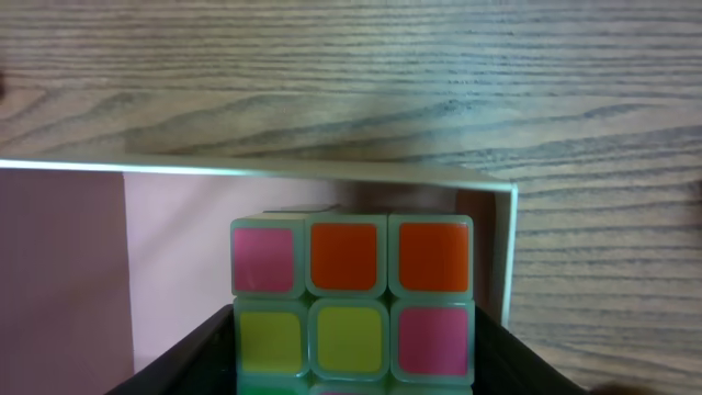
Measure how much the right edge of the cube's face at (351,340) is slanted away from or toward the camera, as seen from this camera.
Toward the camera by 6°
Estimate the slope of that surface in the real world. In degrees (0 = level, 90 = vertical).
7°
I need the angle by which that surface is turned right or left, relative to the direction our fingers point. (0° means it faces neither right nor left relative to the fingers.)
Left by 6°
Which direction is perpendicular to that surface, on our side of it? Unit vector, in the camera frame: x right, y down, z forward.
(-0.09, 0.01, -1.00)
